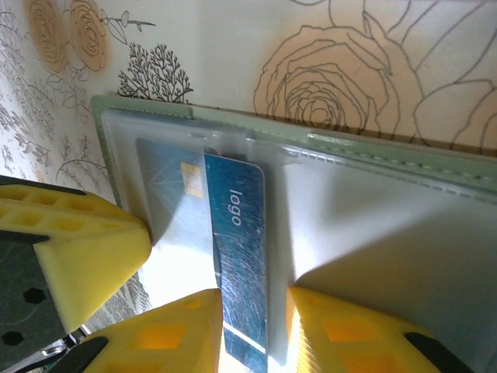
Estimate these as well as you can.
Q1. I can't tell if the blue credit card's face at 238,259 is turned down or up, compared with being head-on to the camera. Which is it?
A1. down

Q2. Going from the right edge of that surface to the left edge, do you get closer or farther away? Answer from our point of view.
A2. farther away

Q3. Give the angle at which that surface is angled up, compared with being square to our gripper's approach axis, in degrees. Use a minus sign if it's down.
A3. -1

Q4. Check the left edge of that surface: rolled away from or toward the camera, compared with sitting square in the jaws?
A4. away

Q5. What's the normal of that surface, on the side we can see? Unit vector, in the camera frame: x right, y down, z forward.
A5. (-0.57, 0.38, -0.73)

